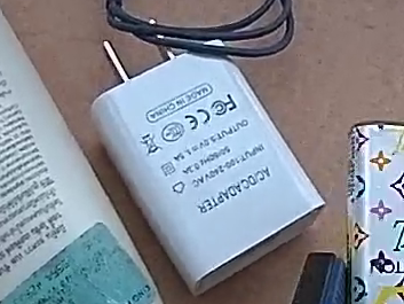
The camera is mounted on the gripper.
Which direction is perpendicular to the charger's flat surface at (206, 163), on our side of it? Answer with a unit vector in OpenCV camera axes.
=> [0.05, -0.33, -0.94]
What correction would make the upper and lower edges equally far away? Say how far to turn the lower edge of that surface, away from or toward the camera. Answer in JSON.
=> {"turn": "away", "degrees": 19}
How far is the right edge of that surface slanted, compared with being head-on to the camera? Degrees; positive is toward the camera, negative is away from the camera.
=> -3
